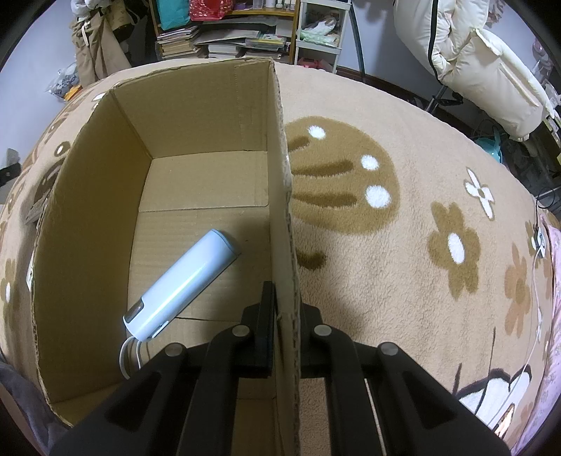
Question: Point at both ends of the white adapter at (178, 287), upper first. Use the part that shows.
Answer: (227, 239) and (132, 335)

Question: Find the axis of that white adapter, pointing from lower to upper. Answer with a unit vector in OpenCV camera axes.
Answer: [0.66, -0.67, 0.34]

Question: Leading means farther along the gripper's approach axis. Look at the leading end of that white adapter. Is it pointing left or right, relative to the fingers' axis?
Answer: Right

